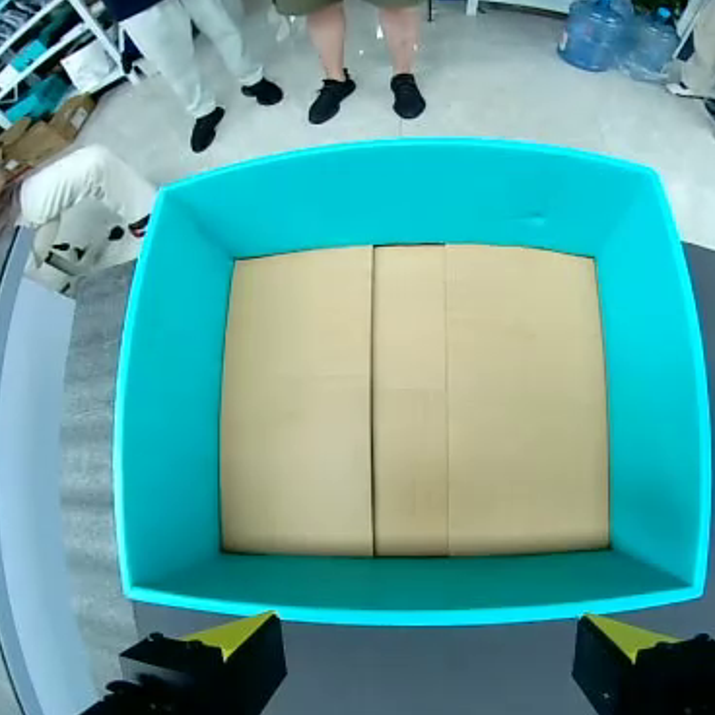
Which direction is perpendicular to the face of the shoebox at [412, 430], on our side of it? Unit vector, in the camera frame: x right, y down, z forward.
(-0.16, -0.26, -0.95)
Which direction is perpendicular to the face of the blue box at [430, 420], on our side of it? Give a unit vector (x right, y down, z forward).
(-0.16, -0.26, -0.95)
